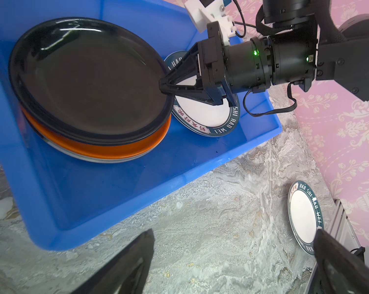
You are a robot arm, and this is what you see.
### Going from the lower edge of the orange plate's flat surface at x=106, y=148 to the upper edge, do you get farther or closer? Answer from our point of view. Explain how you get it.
Normal (right, down, forward): x=0.42, y=-0.36, z=-0.83
Result: Farther.

